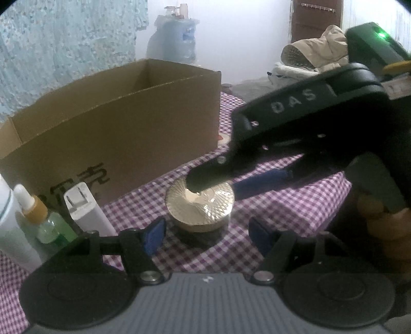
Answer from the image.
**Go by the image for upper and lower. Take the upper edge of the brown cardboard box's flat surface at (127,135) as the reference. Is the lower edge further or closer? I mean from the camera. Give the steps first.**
Normal (right, down, forward): x=0.63, y=0.51, z=-0.59
Result: further

